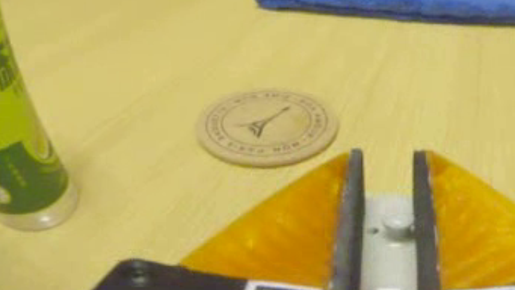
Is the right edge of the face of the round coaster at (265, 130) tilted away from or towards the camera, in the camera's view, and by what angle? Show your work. Normal (right, down, forward): x=-0.10, y=-0.77, z=-0.64
Result: 8° towards.
